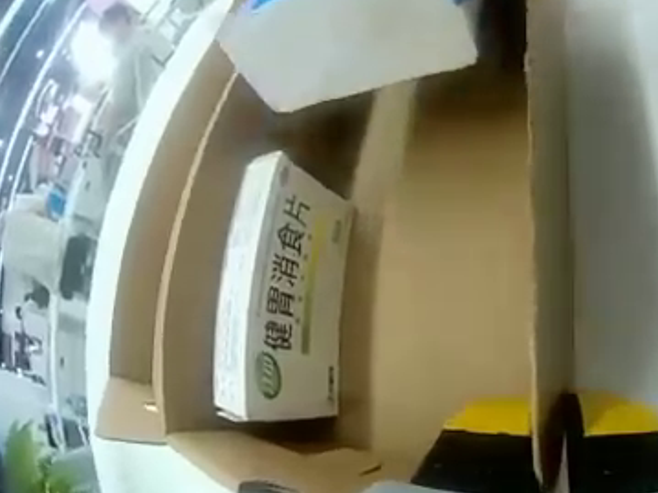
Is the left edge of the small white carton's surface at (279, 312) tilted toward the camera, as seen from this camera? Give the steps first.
Normal (right, down, forward): x=0.73, y=-0.08, z=-0.68
Result: yes
